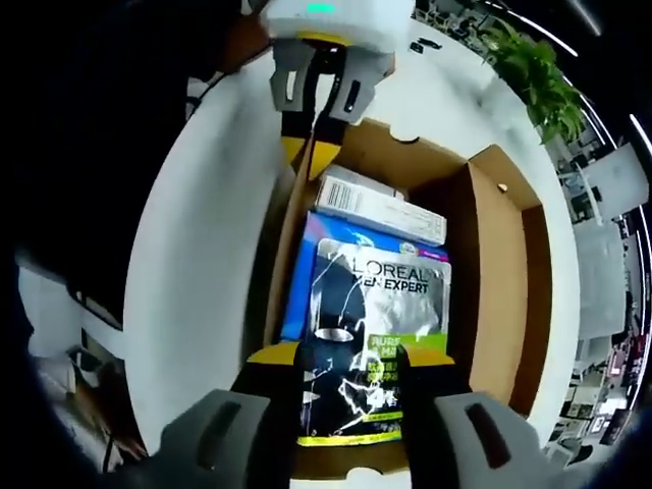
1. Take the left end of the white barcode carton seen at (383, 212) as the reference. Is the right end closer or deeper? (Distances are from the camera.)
deeper
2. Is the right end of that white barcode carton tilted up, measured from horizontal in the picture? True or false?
false
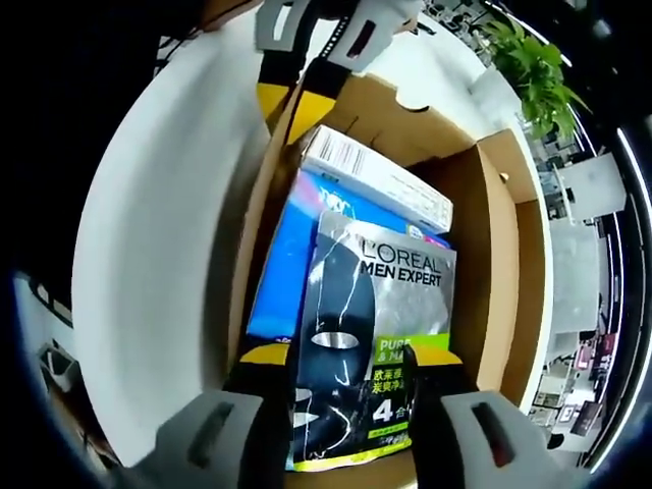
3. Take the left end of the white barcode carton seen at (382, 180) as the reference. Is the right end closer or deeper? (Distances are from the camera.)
deeper
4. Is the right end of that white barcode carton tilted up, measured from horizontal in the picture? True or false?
false
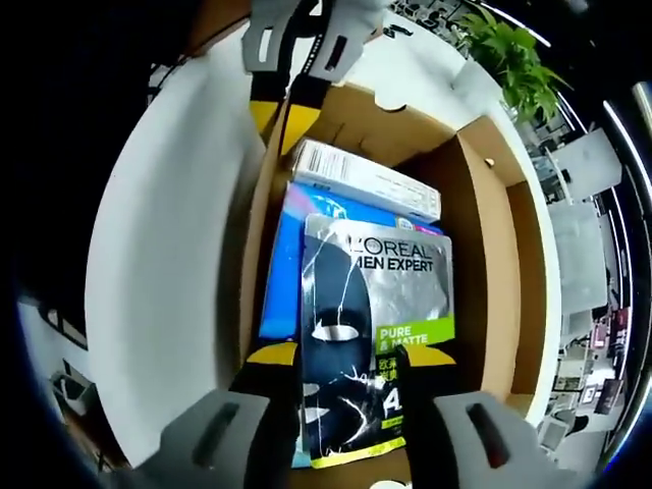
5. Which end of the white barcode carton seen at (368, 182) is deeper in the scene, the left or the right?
the right end
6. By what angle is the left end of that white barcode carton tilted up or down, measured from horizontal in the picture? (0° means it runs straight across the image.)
19° up
